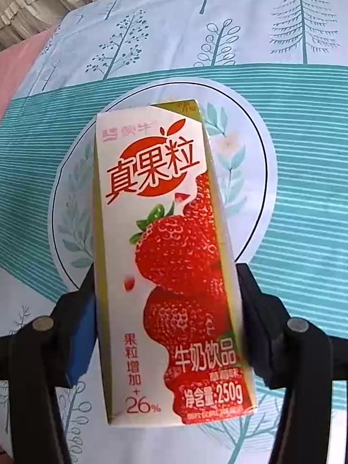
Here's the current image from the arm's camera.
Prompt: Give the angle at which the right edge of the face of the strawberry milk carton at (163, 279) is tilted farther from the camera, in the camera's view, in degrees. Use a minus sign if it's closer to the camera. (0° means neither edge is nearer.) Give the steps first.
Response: Normal (right, down, forward): (-0.08, -0.33, -0.94)
Result: -7

